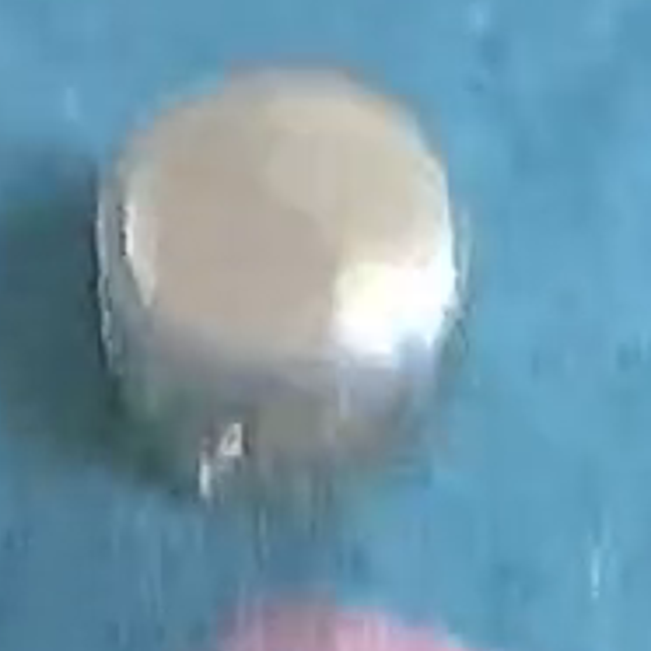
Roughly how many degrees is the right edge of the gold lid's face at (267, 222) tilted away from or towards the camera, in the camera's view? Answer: towards by 1 degree
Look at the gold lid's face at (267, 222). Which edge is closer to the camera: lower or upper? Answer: lower
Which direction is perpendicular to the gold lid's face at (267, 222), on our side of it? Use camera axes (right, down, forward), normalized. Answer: (0.00, -0.26, -0.97)
